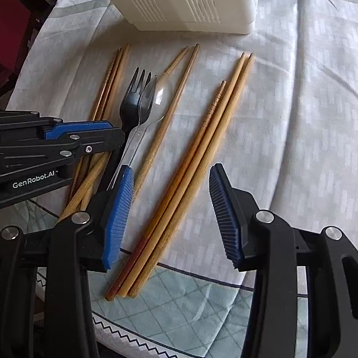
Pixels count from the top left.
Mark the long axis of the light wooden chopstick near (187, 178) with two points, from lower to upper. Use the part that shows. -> (120, 296) and (245, 53)
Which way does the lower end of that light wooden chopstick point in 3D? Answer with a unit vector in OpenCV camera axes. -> x=-0.45, y=0.89, z=0.08
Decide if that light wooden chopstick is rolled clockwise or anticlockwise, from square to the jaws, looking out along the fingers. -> clockwise
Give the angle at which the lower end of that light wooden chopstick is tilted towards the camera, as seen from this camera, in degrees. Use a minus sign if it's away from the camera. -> -5
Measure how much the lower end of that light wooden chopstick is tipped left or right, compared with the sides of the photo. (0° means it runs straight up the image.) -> 27° left
